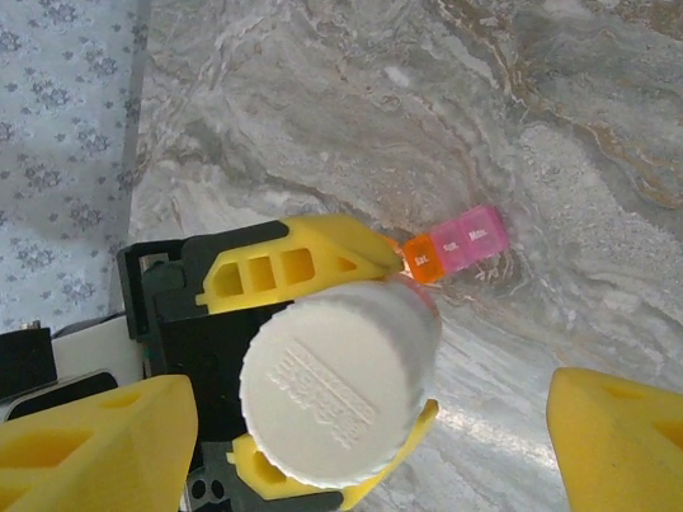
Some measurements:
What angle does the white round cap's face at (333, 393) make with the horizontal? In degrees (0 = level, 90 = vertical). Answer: 24 degrees.
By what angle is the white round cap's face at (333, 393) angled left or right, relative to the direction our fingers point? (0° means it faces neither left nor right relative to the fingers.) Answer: Left by 12 degrees.
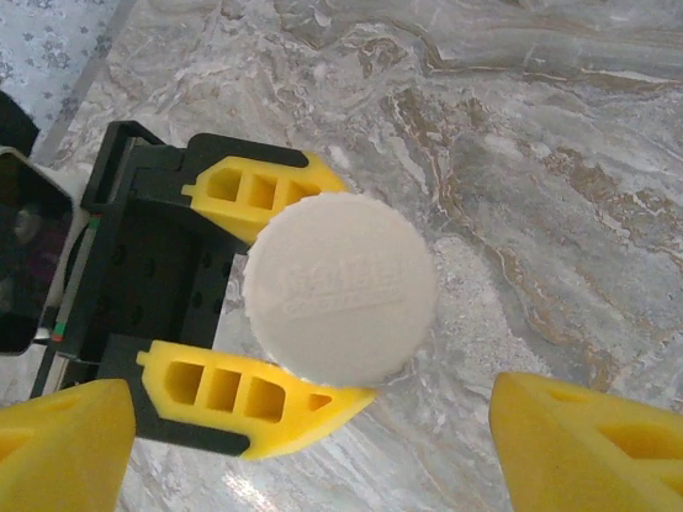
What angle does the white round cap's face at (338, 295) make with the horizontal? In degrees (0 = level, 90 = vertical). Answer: 25 degrees.
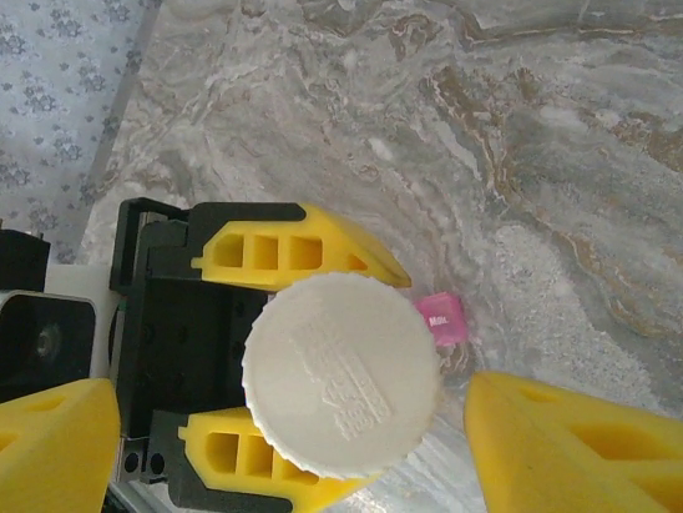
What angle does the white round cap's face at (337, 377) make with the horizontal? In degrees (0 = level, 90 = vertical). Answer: 25 degrees.
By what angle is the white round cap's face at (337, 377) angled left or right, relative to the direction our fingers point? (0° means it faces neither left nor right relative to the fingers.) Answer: Left by 12 degrees.
